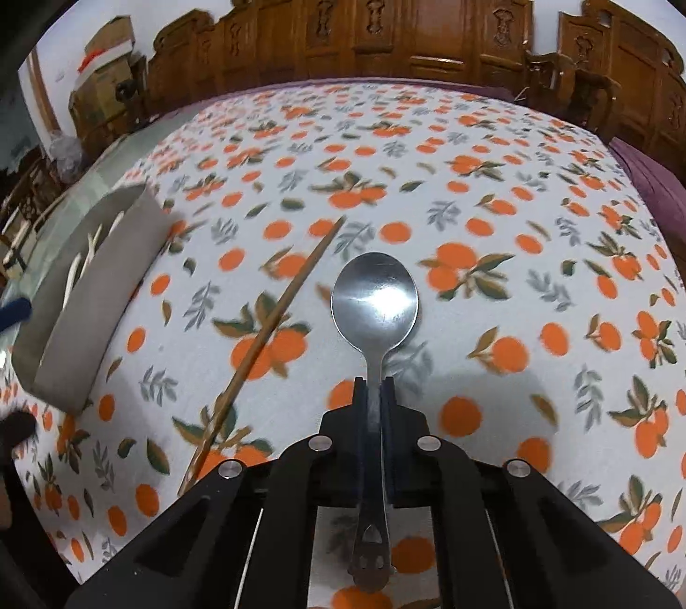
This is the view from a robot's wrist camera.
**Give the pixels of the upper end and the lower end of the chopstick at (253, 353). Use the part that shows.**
(343, 215) and (181, 497)

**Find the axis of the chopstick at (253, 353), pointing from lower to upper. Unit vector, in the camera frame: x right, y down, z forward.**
[0.43, -0.79, 0.45]

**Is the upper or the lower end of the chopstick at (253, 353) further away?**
upper

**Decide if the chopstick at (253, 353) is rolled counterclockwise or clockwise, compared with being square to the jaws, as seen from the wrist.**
CW

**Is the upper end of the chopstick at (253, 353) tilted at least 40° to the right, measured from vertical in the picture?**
nope

